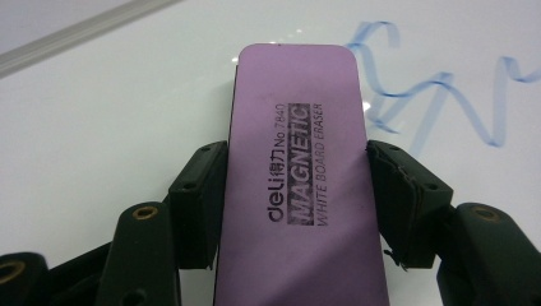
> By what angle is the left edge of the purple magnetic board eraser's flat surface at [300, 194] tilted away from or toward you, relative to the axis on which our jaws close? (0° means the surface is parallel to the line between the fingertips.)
0 degrees
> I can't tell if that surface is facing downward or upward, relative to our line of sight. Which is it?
up
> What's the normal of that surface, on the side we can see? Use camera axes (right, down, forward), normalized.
[0.00, -0.38, -0.93]
